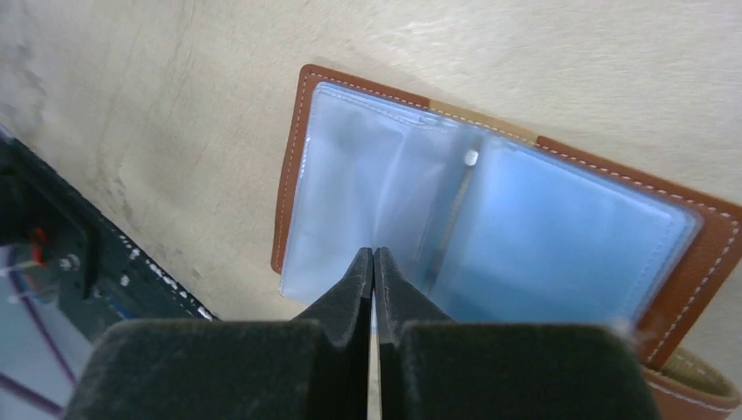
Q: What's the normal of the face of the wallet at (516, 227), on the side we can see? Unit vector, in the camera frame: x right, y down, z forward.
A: [-0.46, 0.19, -0.87]
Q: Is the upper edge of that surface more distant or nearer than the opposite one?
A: nearer
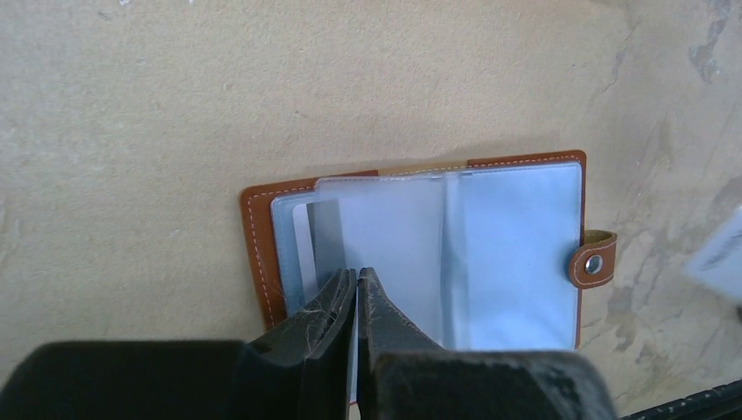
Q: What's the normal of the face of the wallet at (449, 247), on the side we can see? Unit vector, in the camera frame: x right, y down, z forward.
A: [0.31, 0.18, -0.93]
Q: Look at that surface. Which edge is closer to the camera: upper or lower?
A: the upper edge
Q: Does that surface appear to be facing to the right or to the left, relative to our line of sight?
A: to the right
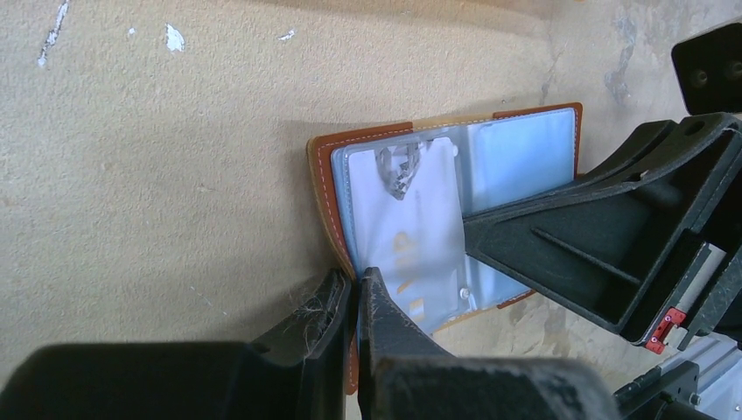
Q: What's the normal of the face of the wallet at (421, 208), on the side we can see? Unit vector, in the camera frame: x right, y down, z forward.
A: [0.47, 0.15, -0.87]
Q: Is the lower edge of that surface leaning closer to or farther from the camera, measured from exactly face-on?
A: farther from the camera
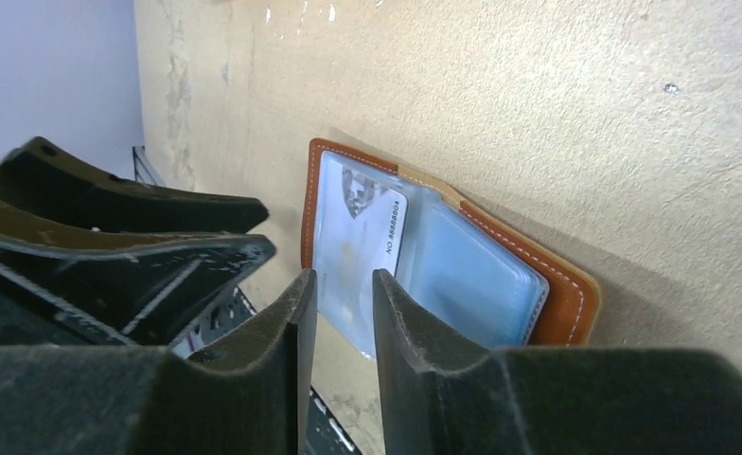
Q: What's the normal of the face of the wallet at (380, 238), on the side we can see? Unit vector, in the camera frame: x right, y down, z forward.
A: [-0.78, 0.16, -0.60]
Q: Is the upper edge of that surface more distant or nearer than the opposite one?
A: nearer
